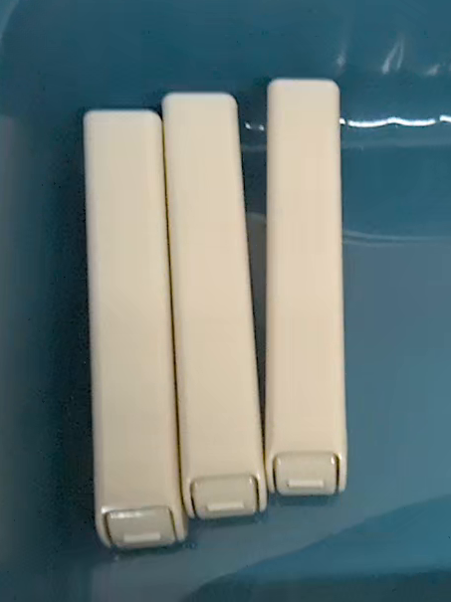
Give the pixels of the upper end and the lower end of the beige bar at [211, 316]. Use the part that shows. [198, 93] and [223, 517]
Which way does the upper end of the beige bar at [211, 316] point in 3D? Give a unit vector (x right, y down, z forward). [-0.05, -0.93, 0.38]
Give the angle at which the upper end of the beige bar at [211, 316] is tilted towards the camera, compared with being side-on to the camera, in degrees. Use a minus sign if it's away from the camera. -23
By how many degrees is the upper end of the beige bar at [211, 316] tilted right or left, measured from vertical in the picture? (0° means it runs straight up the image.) Left by 3 degrees.
